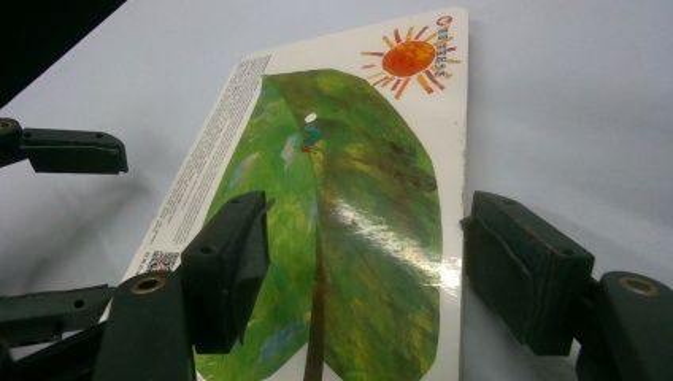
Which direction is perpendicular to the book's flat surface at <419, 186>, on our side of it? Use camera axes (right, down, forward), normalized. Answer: x=-0.35, y=-0.51, z=-0.79
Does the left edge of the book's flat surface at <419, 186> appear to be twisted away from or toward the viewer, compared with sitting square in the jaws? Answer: away
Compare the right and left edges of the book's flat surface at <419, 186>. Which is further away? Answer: left
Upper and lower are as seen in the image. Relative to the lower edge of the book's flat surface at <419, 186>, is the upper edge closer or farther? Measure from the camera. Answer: farther
